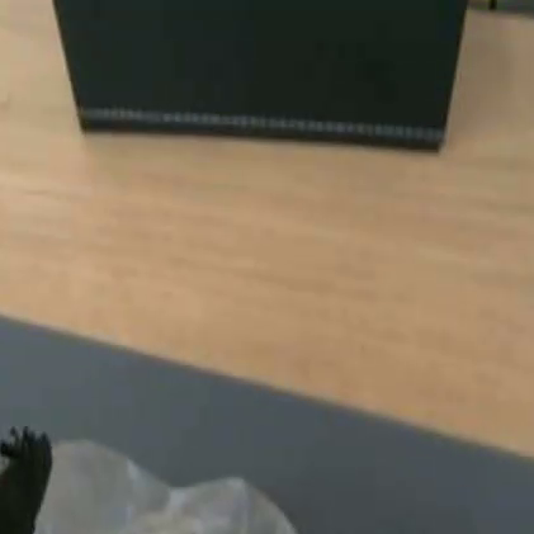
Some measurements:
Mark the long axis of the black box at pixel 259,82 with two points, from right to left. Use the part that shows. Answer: 457,90 and 60,77
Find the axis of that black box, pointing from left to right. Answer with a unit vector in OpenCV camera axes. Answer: (0.99, 0.05, -0.11)
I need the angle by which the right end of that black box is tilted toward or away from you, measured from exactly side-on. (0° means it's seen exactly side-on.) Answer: toward me by 8 degrees
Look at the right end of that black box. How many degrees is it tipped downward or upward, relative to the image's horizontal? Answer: downward by 2 degrees
